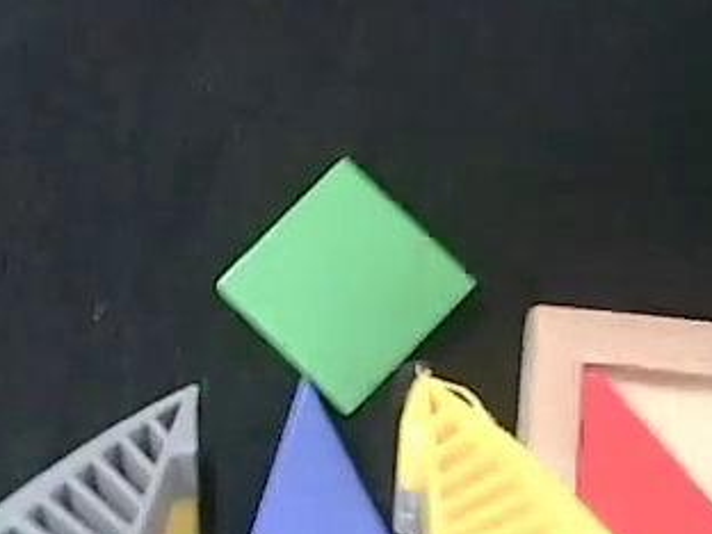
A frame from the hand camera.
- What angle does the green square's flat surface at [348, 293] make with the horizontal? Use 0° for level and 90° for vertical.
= 2 degrees
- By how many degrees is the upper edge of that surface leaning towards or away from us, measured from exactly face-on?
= 5 degrees away
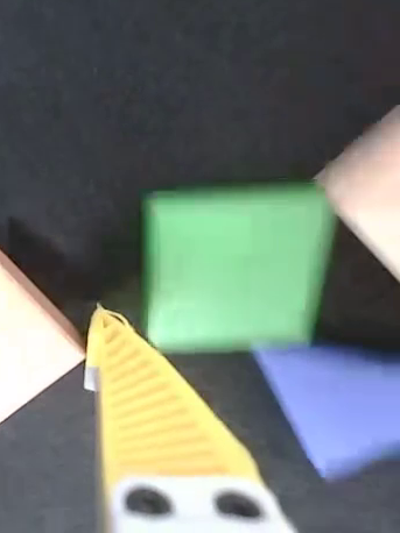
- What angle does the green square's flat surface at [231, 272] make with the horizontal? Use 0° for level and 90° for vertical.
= 1 degree
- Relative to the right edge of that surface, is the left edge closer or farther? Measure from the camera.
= closer
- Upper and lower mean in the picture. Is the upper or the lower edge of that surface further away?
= lower
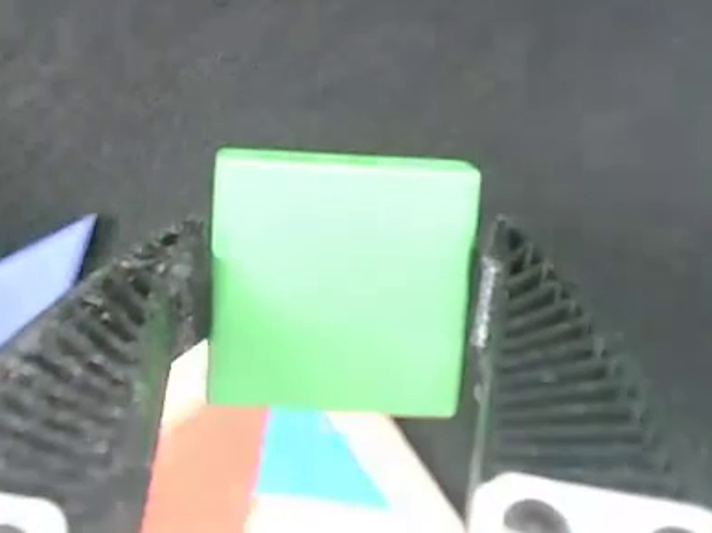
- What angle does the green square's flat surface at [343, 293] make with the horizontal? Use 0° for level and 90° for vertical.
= 10 degrees
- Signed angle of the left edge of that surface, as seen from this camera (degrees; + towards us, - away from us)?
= 2
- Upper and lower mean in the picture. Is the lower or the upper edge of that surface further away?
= lower
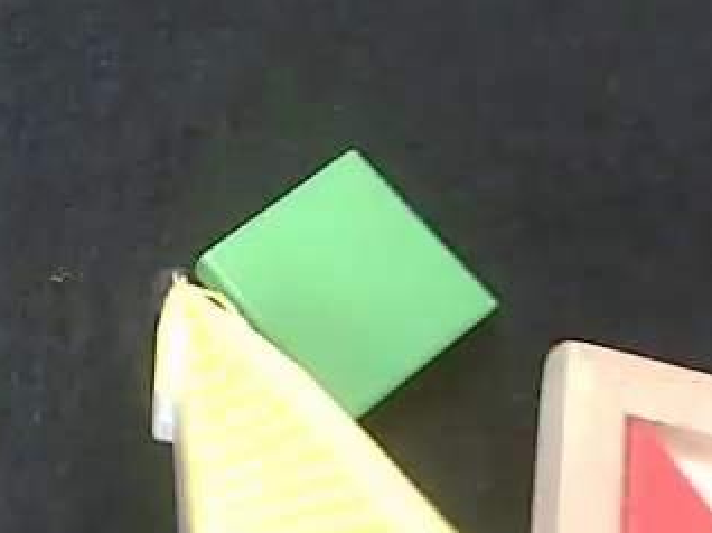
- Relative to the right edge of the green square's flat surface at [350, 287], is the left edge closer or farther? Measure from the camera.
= closer
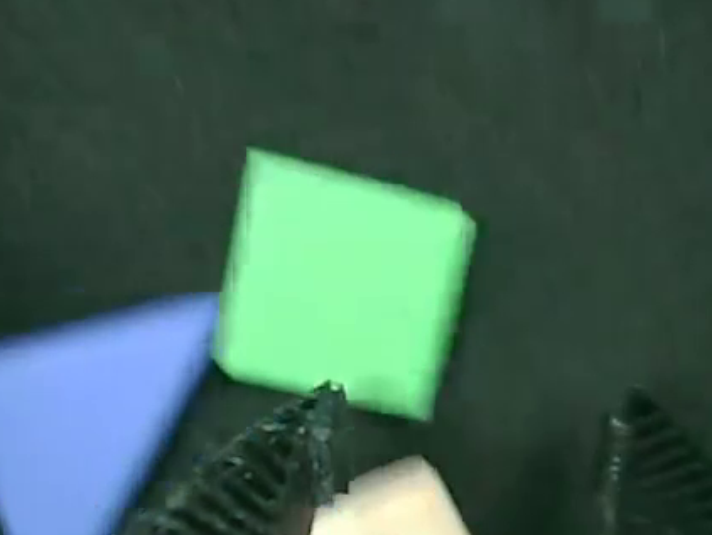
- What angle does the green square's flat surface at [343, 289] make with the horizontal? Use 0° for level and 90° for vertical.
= 1 degree
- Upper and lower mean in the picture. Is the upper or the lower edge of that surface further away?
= lower
